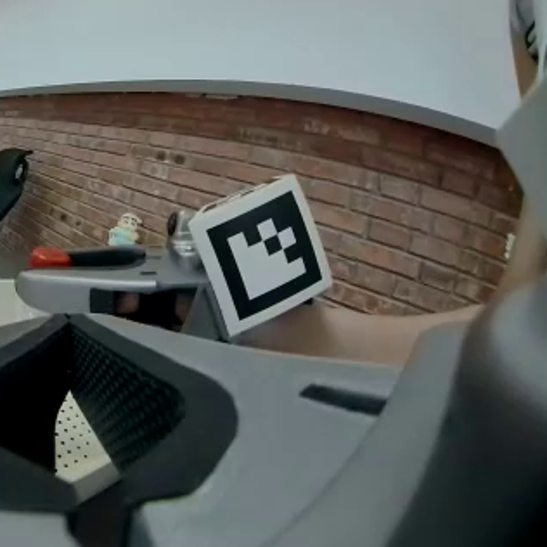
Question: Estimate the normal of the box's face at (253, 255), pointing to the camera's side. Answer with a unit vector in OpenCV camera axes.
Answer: (0.44, 0.22, -0.87)

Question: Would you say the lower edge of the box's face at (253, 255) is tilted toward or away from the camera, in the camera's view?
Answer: Away

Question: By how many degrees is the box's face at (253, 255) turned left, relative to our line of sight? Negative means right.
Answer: -23

